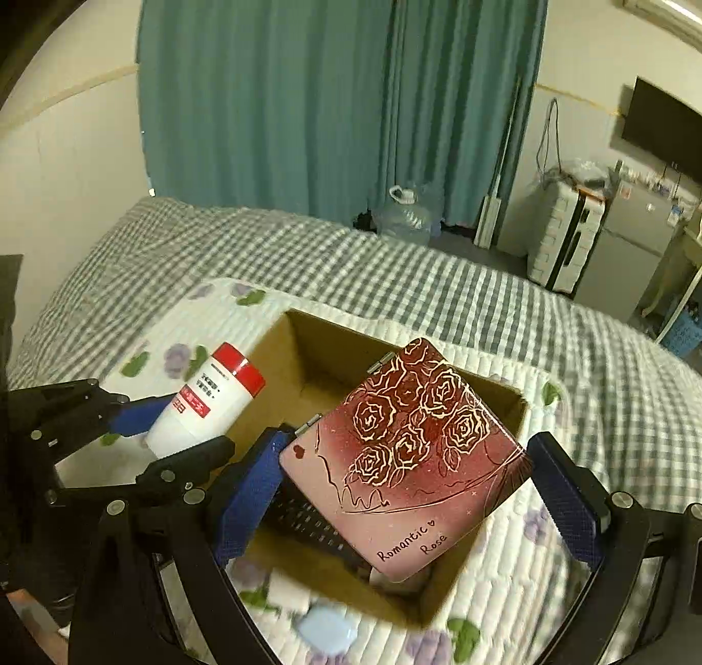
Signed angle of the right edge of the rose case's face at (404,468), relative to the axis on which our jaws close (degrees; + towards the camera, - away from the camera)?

1

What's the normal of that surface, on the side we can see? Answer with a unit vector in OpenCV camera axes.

x=-0.18, y=-0.29, z=-0.94

